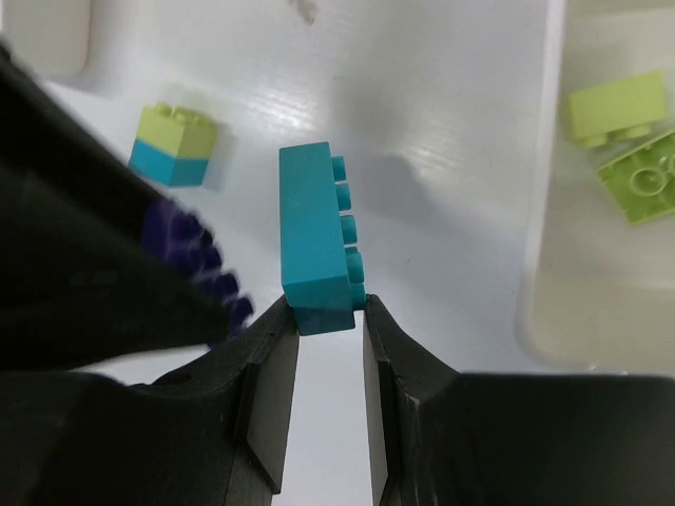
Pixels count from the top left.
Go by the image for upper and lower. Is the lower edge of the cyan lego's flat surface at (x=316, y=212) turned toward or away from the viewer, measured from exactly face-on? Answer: toward the viewer
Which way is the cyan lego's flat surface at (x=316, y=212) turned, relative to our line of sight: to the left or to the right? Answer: to the left
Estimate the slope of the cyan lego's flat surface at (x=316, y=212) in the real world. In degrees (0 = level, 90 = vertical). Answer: 51°
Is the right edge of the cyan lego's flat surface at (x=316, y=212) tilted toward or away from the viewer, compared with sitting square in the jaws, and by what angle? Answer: toward the viewer by 5°
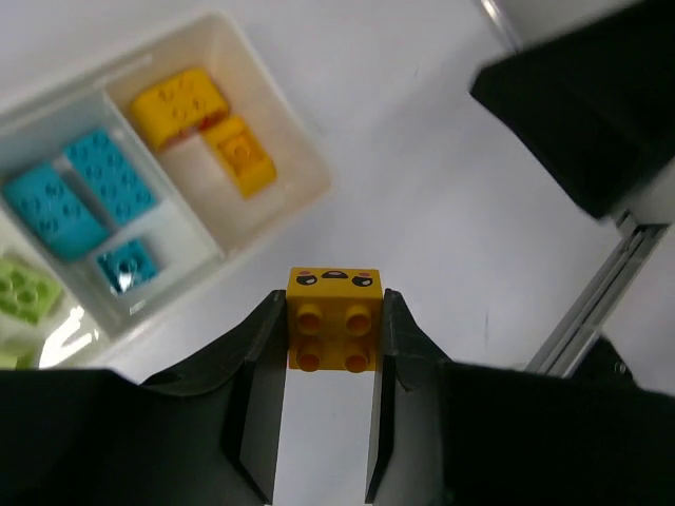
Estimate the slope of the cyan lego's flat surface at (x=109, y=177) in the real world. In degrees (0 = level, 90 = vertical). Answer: 4°
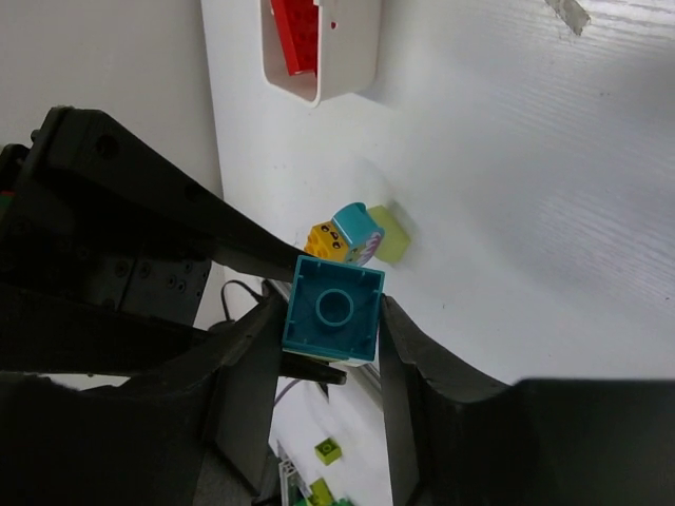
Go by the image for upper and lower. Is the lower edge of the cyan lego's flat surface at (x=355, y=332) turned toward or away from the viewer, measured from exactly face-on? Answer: toward the viewer
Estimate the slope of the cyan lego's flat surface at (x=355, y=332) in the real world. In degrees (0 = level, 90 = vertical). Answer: 70°
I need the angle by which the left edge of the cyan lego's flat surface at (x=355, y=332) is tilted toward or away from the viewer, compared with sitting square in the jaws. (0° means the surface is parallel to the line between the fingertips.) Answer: toward the viewer by 3°
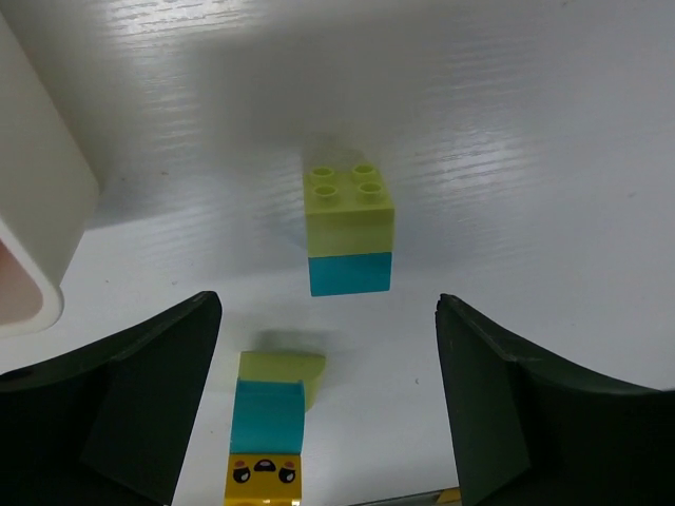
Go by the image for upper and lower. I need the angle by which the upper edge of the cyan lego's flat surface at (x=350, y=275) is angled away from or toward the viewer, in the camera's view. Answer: toward the viewer by 37°
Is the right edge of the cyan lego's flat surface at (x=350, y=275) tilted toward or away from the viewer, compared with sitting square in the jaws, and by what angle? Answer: away from the viewer by 7°
